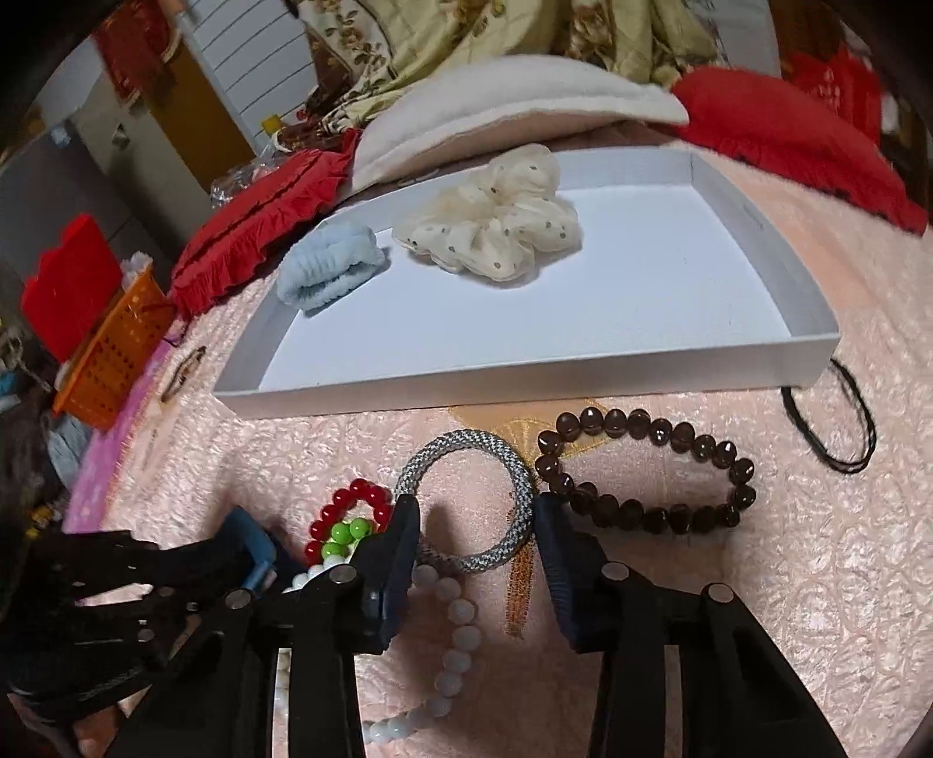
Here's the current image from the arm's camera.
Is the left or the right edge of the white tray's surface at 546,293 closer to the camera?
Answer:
the right edge
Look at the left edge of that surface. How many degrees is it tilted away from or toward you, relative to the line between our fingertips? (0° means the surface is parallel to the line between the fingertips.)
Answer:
18 degrees away from me
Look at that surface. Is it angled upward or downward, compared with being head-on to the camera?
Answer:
upward
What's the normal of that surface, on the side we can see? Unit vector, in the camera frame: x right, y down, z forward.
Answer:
(-0.31, -0.59, -0.74)
